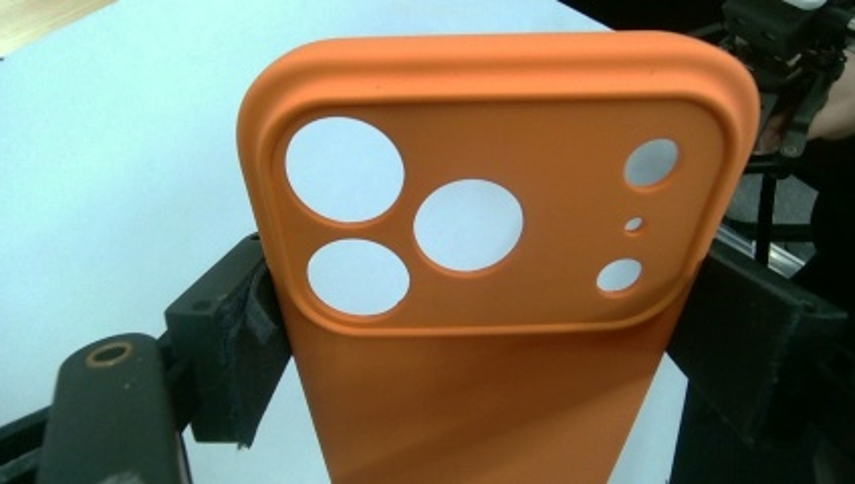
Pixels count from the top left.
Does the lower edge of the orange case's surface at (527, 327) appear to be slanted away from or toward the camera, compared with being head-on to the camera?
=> Away
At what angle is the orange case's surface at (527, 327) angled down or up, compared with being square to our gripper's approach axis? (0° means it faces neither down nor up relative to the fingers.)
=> Down by 14°
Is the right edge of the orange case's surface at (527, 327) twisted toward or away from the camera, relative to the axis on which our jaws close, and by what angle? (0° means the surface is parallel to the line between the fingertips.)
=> 0°
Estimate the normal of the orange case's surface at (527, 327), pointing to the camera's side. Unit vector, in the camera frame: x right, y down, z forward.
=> x=0.00, y=0.52, z=-0.86
